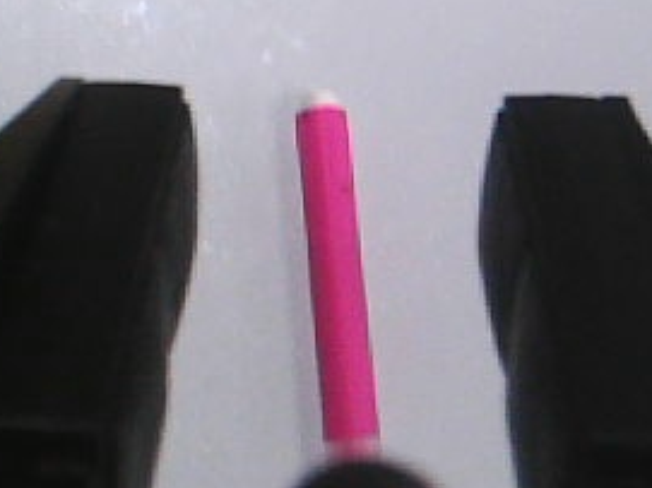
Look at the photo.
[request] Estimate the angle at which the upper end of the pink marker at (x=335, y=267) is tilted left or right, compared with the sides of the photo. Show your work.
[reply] Ends: upper (x=319, y=94); lower (x=352, y=457)
Result: left by 5 degrees
